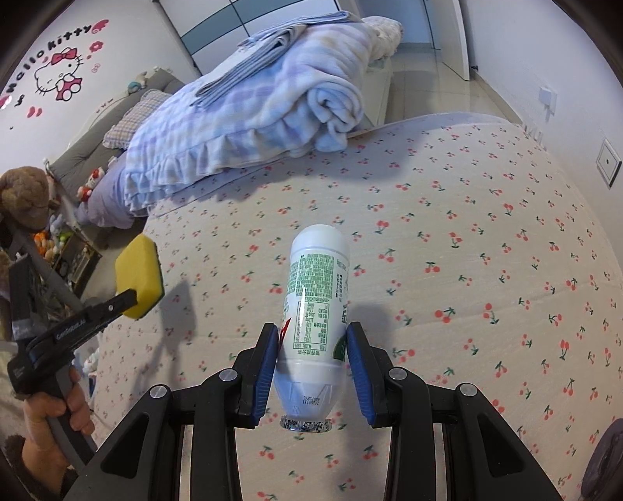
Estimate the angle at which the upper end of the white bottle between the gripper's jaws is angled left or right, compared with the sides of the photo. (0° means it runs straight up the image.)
5° right
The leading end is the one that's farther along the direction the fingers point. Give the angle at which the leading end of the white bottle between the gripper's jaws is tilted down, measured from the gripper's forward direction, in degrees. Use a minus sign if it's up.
-46
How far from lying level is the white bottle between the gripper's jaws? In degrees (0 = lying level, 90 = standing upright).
1°
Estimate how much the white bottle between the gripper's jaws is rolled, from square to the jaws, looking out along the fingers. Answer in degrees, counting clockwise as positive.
7
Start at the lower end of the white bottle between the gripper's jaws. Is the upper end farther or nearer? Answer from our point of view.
Farther
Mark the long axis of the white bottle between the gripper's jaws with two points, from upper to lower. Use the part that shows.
[323, 224] and [303, 431]
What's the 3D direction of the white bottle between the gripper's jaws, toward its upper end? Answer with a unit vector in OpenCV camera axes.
(0.10, -0.83, 0.55)
